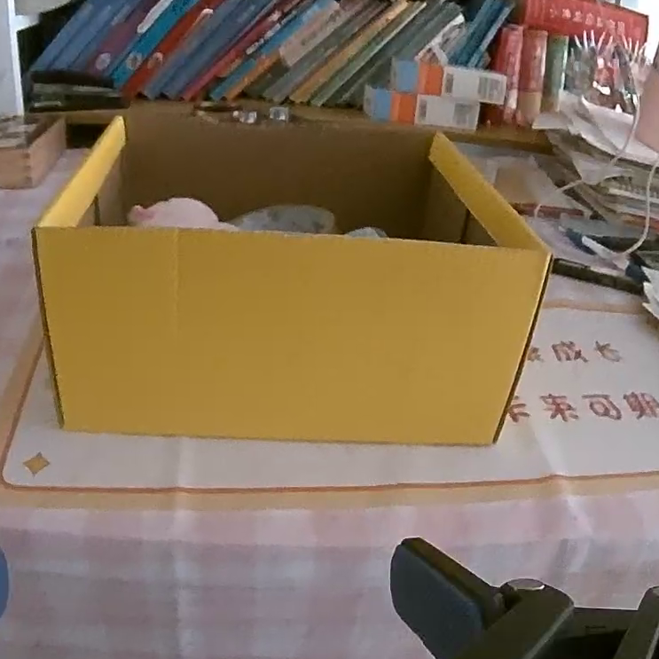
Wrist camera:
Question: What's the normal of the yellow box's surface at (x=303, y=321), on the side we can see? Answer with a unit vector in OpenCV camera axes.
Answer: x=0.10, y=0.53, z=-0.84

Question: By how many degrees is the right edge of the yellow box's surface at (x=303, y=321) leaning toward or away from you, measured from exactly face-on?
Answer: away by 5°

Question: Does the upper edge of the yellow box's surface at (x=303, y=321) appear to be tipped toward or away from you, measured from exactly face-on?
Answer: toward

